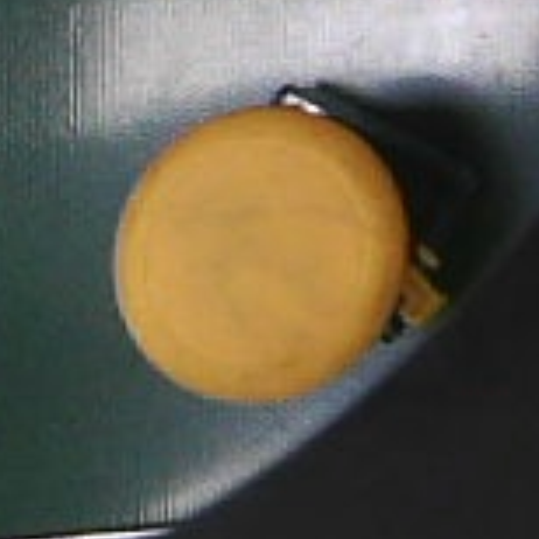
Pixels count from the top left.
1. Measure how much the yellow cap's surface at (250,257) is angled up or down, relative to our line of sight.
5° down
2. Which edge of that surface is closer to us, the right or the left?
Right
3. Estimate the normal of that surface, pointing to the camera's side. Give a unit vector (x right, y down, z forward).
(-0.20, 0.09, -0.97)
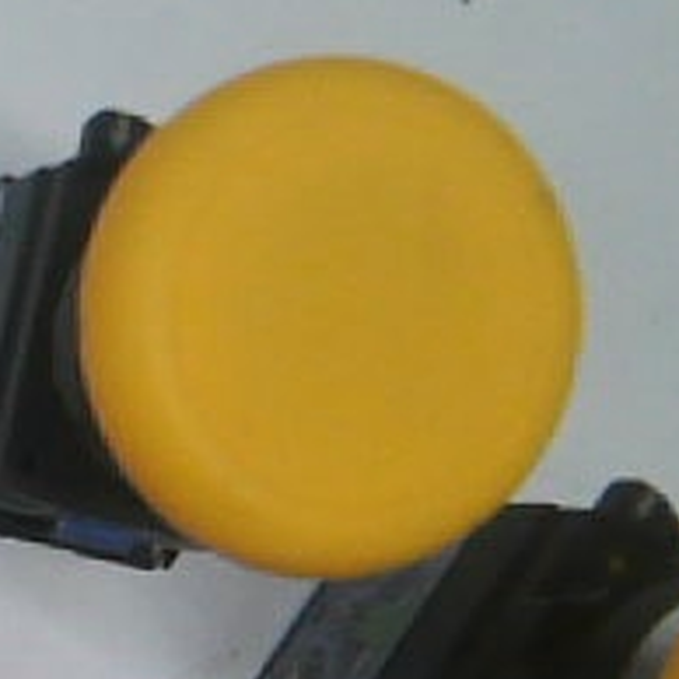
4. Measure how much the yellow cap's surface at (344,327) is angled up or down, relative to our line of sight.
6° up
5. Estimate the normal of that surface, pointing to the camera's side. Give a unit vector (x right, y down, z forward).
(0.44, -0.09, -0.89)
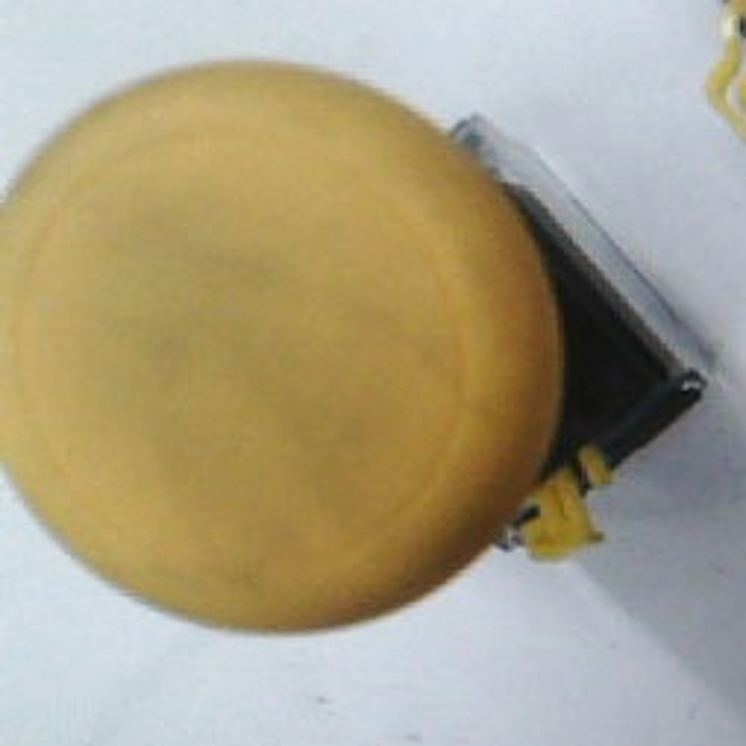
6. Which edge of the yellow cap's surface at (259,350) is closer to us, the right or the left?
Right
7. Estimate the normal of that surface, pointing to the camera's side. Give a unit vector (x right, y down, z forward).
(-0.33, 0.04, -0.94)
